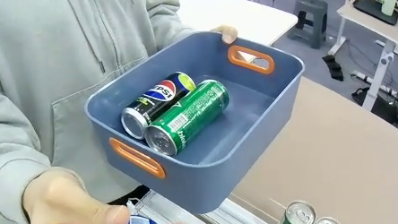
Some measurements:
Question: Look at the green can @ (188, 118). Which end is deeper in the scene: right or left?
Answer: the right end

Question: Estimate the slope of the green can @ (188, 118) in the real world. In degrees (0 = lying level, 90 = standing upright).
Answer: 1°

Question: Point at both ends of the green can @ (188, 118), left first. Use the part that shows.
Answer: (153, 150) and (224, 86)

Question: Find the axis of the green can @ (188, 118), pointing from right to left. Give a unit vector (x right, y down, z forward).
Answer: (-0.58, 0.52, -0.62)

